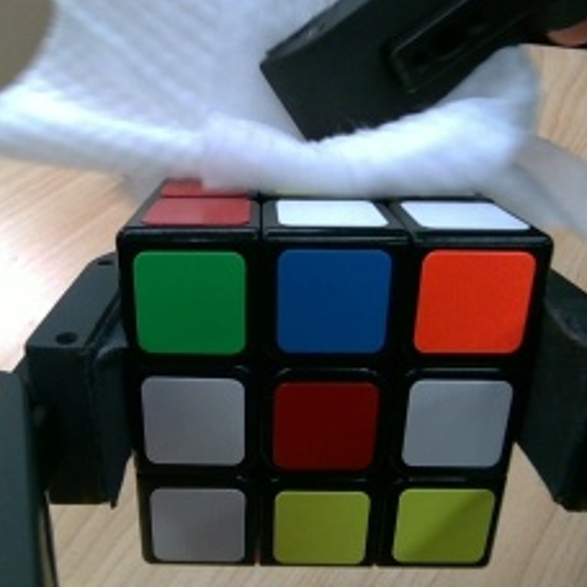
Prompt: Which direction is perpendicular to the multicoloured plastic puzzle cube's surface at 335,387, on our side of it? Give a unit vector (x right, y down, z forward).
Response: x=0.04, y=0.31, z=-0.95

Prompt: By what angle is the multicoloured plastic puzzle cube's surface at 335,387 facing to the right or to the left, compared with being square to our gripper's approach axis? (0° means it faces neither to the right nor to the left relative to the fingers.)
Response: To the left by 2°.

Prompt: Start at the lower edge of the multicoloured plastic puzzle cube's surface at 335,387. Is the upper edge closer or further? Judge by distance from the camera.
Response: Closer.

